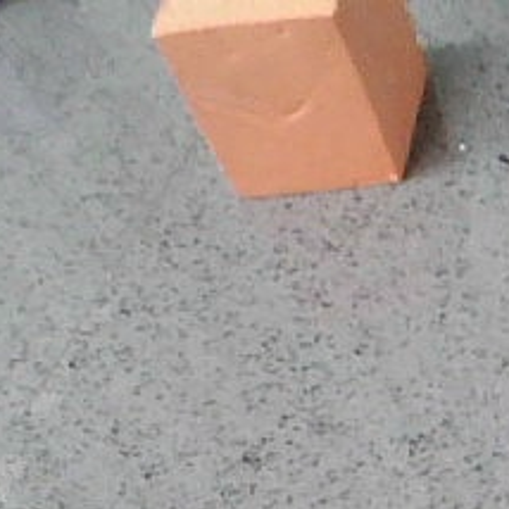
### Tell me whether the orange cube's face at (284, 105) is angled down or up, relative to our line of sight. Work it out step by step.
Normal (right, down, forward): (-0.24, 0.69, -0.68)
Result: down

